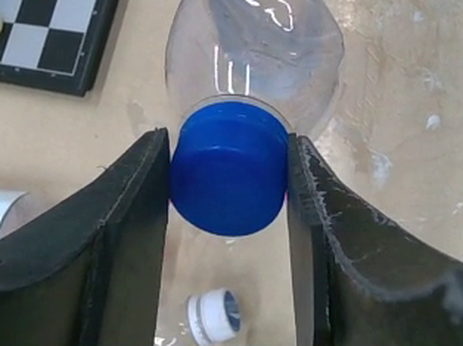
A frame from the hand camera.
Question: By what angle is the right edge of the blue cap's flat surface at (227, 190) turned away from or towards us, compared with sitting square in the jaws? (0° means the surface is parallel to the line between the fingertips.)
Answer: 2 degrees towards us

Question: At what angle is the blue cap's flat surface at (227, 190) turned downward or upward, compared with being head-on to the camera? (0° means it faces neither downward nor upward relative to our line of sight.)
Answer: 36 degrees downward

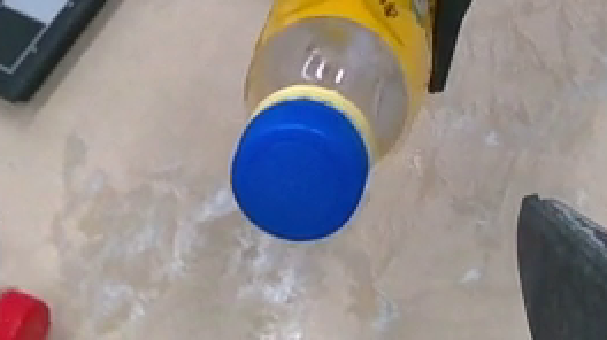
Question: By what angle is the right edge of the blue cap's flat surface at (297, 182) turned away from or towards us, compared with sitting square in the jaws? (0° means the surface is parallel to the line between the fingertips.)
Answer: 9 degrees towards us

